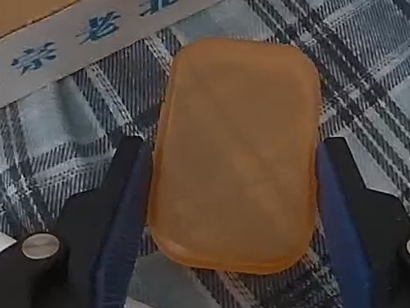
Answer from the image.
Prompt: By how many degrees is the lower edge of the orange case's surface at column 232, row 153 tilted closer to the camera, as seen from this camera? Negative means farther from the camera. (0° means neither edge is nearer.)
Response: 17

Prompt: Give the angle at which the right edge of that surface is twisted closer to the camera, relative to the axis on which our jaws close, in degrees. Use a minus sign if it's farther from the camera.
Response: -2

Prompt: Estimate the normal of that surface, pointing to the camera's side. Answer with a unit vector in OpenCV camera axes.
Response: (-0.01, -0.29, -0.96)

